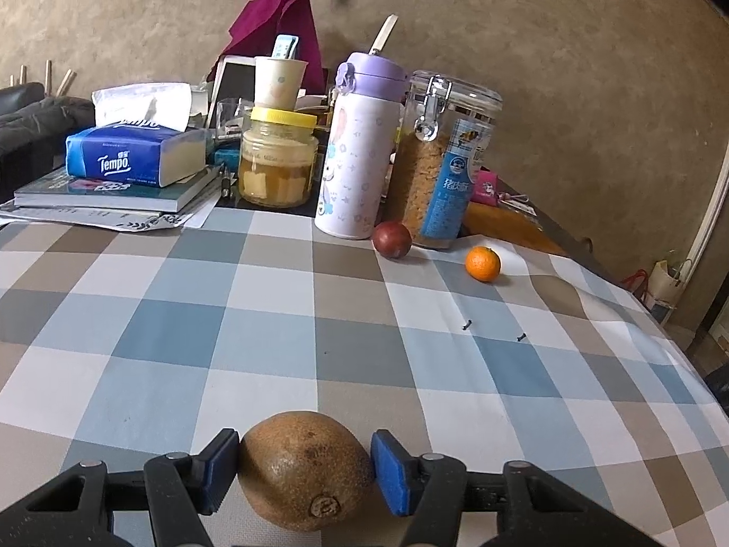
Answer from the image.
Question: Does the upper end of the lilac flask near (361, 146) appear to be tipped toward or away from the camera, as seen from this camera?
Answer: toward

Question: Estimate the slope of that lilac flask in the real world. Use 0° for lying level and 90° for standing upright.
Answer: 88 degrees

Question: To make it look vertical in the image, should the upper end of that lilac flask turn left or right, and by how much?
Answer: turn it left by 12 degrees

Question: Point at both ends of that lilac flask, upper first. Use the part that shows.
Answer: (380, 56) and (341, 236)

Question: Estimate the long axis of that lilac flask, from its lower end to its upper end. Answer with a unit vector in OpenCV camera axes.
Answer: (0.23, -0.87, -0.43)

